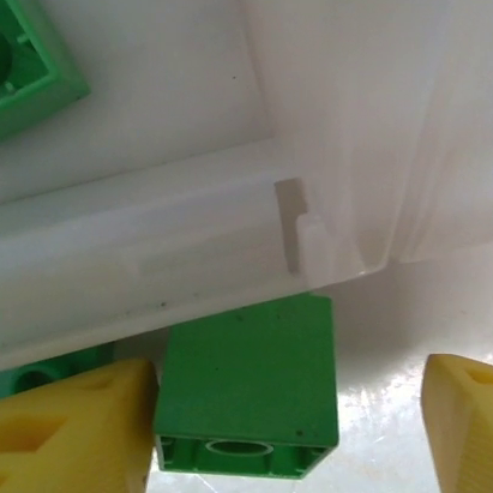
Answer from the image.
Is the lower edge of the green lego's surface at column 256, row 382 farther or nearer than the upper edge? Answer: Nearer
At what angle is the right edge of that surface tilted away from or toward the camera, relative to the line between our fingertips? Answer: Away by 4°
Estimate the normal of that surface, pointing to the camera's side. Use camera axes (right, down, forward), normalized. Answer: (-0.01, -0.44, -0.90)
